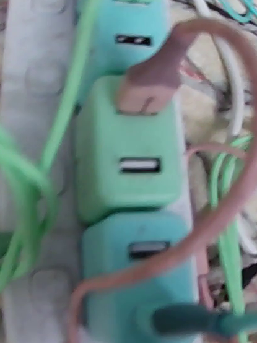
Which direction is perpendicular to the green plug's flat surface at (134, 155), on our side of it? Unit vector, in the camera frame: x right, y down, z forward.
x=0.17, y=-0.24, z=-0.96

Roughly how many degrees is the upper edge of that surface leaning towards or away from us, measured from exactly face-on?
away by 16 degrees

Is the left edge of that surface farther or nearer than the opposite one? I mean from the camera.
nearer

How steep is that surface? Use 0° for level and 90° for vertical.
6 degrees

